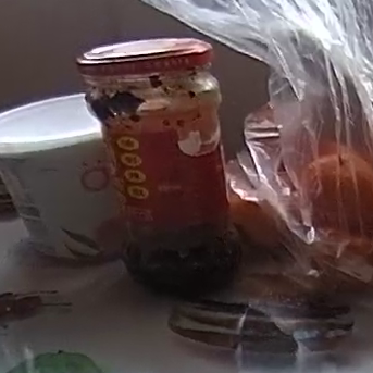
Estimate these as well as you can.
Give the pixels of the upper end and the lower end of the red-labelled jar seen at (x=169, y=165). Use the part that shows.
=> (x=139, y=40) and (x=193, y=293)
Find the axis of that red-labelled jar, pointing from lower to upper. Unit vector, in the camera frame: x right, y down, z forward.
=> (-0.14, -0.94, -0.33)
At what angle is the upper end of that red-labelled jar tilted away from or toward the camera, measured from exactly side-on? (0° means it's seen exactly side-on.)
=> 18 deg toward
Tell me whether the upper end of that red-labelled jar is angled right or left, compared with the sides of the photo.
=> Left
